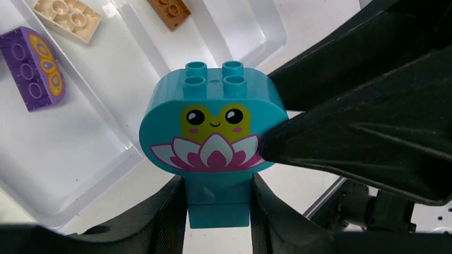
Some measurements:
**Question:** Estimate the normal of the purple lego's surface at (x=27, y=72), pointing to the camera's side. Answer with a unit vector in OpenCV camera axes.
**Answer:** x=-0.25, y=0.30, z=-0.92

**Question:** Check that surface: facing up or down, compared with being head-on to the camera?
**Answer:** down

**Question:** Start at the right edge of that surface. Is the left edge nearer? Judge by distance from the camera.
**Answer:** no

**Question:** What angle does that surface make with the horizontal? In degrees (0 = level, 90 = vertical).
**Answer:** 54°

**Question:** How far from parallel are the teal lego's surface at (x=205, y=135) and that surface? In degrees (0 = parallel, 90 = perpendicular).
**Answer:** 23°

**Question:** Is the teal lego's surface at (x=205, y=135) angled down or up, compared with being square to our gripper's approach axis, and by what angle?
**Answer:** up by 16°

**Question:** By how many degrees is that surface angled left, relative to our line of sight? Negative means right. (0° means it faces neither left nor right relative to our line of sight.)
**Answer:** -1

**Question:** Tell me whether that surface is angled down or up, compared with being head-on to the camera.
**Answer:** down

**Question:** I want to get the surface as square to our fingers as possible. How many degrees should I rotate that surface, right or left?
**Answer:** turn it left by 6°

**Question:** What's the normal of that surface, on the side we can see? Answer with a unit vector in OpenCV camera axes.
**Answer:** x=0.08, y=0.52, z=-0.85

